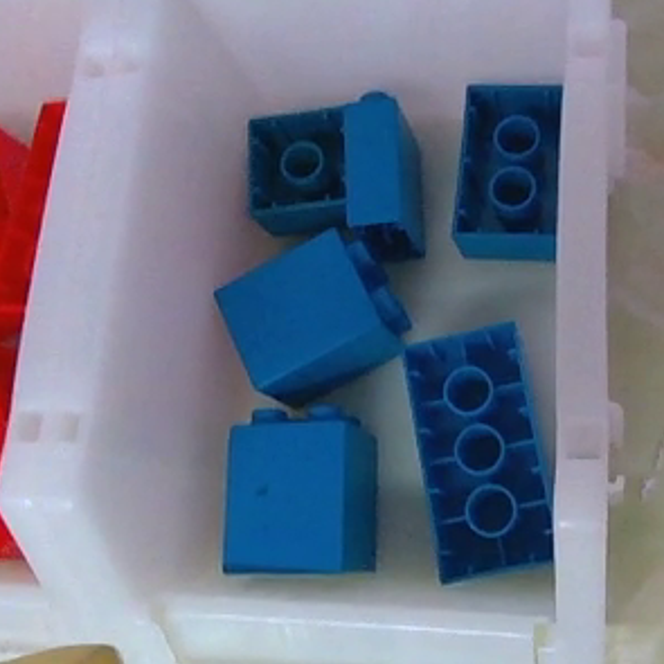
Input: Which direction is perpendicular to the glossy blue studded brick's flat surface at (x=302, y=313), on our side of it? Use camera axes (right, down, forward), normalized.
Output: [-0.31, -0.23, -0.92]
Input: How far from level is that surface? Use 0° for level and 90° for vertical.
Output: 2 degrees.
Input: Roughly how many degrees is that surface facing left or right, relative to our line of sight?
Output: 21 degrees left.
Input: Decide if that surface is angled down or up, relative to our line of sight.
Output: Up.
